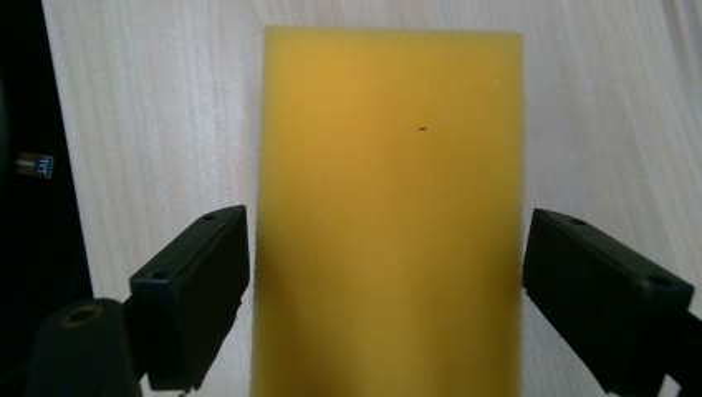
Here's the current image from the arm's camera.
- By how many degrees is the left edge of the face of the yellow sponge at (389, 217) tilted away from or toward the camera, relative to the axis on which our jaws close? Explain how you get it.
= Normal (right, down, forward): [-0.01, -0.04, -1.00]
Line between the fingertips: [1.00, 0.01, 0.01]
Result: 1 deg away
